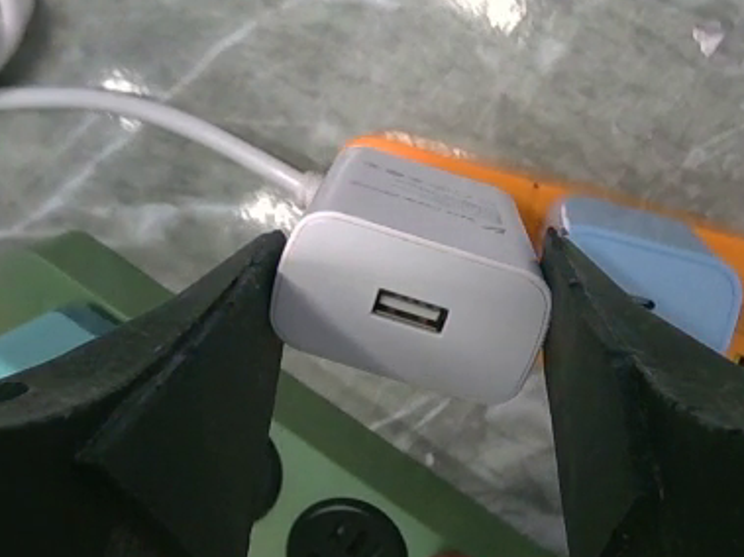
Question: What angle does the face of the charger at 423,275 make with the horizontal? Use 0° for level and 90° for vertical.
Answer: 12 deg

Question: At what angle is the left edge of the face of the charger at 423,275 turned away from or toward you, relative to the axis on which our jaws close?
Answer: 2 deg toward

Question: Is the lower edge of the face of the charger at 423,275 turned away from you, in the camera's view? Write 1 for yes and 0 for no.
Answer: 1

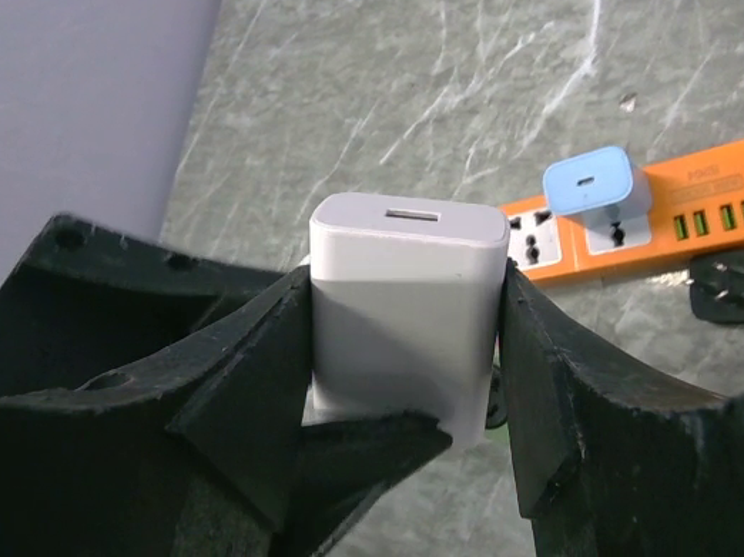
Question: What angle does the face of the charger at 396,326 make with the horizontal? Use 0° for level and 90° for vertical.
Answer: 45 deg

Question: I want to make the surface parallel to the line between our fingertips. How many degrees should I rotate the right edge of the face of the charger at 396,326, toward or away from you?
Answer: Turn it 5 deg away from me

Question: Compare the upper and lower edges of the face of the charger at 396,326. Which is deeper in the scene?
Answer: Lower

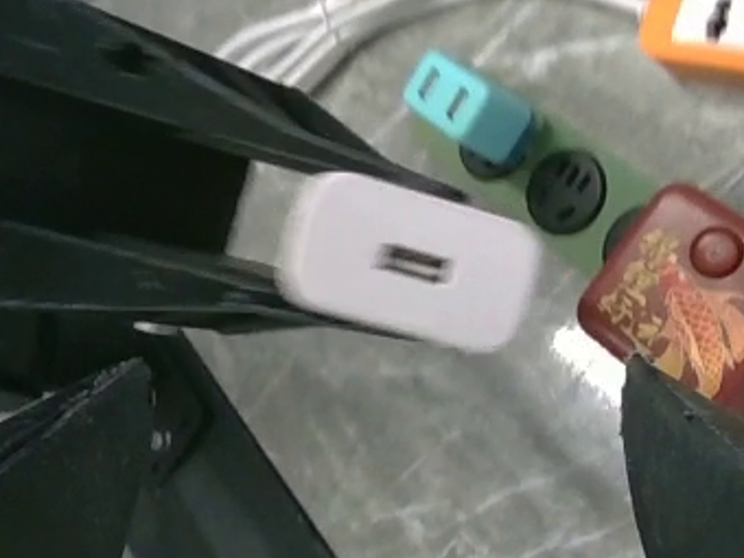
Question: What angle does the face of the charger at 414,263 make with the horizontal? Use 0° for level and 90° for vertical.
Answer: 45 deg

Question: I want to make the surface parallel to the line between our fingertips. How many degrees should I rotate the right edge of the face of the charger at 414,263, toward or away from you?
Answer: Turn it 7 deg toward me

